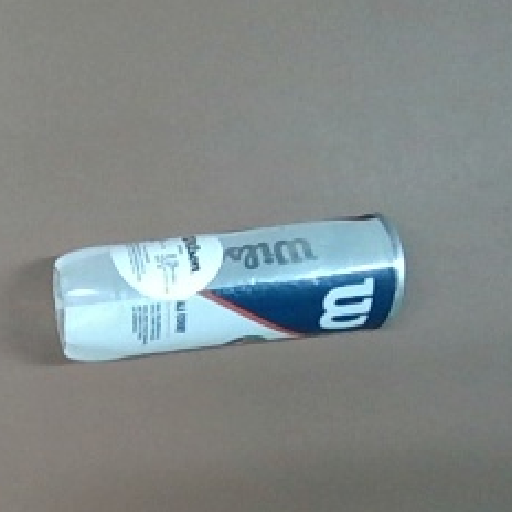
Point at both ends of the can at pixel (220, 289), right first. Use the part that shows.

(404, 266) and (55, 310)

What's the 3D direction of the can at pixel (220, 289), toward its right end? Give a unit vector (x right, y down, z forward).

[0.95, -0.10, 0.31]

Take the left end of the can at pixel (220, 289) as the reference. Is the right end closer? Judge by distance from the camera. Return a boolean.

false

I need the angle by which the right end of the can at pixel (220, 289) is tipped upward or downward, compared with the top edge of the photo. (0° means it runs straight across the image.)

up by 7 deg

